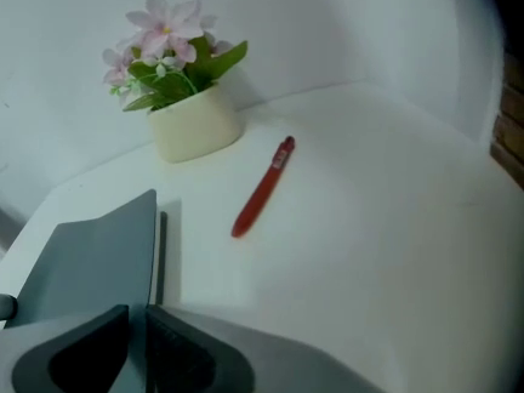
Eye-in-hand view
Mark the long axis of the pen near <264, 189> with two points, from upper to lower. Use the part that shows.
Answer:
<291, 136> and <235, 237>
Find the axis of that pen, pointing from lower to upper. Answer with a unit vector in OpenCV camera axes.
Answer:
[0.37, -0.65, 0.66]
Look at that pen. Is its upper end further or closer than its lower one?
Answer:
further
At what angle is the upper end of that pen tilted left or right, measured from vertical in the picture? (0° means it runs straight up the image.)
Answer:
29 deg right
